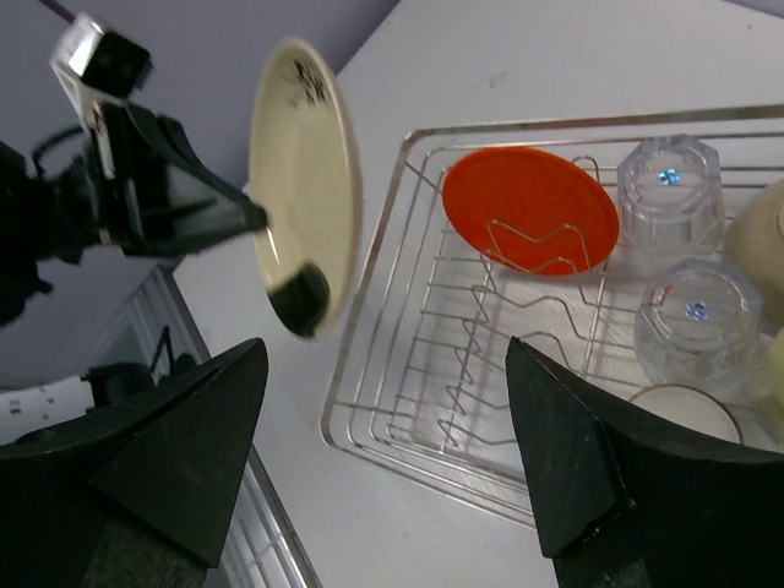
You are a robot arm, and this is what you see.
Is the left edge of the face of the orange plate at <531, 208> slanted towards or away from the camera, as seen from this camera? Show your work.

Normal (right, down, forward): (-0.45, 0.78, -0.44)
Result: away from the camera

